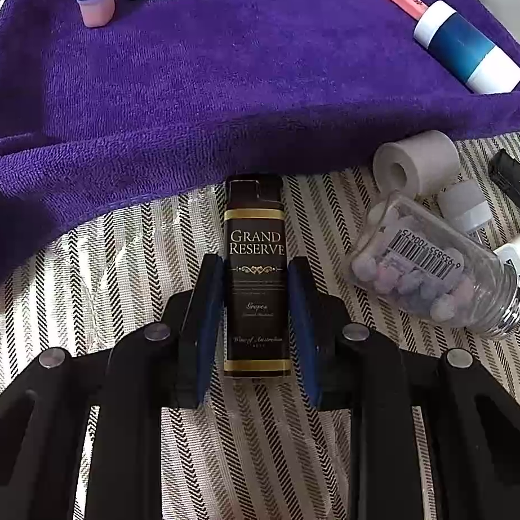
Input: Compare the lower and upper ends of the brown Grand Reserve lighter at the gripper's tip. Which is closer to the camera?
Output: lower
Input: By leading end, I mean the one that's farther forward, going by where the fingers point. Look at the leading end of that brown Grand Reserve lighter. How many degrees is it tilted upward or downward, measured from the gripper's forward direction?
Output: 49° up
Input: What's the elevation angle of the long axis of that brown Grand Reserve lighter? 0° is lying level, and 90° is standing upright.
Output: 1°
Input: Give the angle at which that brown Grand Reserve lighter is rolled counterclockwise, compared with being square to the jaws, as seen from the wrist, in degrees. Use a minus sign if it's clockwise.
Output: 0
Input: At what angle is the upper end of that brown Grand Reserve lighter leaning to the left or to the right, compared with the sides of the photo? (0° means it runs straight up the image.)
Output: 0°
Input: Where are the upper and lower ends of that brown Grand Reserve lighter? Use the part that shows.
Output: (256, 174) and (256, 376)
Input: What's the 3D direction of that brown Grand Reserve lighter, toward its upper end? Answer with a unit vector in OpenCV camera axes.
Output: [0.00, -0.98, 0.21]
